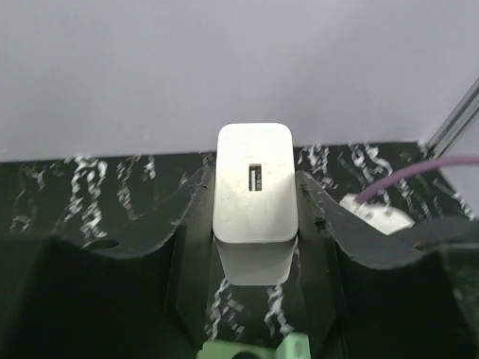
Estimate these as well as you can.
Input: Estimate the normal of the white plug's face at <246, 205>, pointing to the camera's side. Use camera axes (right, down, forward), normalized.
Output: (-0.03, -0.43, -0.90)
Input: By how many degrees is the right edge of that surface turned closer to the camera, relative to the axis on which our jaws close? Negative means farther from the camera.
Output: 0
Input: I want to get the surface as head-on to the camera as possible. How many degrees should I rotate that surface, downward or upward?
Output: turn it down by 22°
